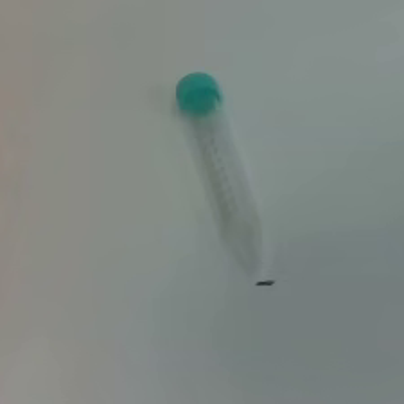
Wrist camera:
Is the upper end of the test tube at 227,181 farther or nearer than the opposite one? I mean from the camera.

farther

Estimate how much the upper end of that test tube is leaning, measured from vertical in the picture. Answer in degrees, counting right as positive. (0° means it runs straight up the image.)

-17

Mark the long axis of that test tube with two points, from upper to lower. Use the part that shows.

193,73 and 260,288

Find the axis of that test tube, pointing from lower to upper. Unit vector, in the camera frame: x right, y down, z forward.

(-0.21, -0.73, 0.65)

